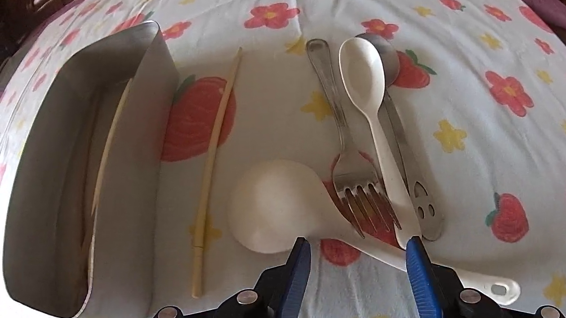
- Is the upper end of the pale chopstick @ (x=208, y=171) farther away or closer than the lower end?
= farther away
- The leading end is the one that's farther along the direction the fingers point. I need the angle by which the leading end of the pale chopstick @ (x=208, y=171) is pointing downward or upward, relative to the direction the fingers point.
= 49° upward
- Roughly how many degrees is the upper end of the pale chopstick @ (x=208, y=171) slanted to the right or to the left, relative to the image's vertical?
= 10° to the right
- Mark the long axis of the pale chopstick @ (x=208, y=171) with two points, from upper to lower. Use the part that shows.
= (x=240, y=47) and (x=196, y=298)
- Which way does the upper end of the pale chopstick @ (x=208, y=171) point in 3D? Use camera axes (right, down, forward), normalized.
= (0.05, -0.87, 0.49)
